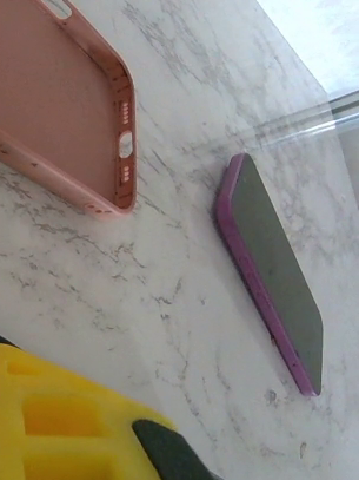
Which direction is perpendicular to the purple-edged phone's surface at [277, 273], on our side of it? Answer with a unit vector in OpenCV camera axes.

x=0.89, y=-0.18, z=-0.41

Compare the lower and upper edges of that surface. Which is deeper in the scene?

Upper

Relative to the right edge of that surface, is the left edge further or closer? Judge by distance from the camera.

Closer

